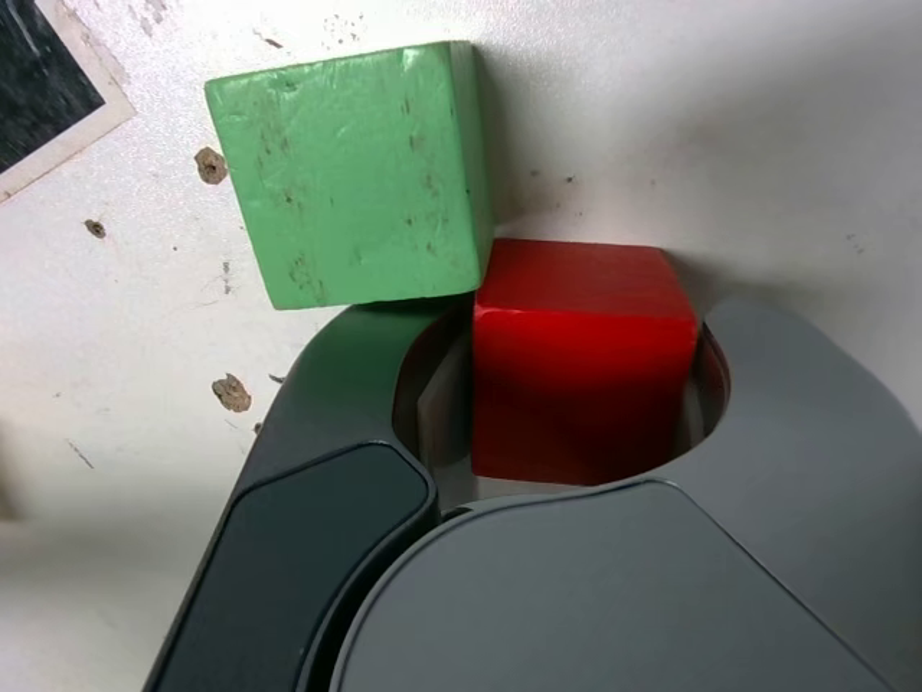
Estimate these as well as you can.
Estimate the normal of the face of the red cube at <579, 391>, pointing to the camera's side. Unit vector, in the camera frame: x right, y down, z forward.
x=-0.17, y=0.46, z=-0.87
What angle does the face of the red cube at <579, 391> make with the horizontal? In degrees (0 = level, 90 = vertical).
4°
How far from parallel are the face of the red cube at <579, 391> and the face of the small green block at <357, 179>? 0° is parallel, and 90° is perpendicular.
4°
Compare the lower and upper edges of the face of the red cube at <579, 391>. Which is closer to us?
Upper
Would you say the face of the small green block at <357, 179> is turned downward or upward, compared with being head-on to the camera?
Down
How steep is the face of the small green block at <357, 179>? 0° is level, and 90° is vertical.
1°
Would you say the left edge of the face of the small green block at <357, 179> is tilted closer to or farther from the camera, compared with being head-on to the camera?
Farther
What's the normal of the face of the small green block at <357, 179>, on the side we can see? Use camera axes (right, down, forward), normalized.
x=-0.09, y=0.45, z=-0.89
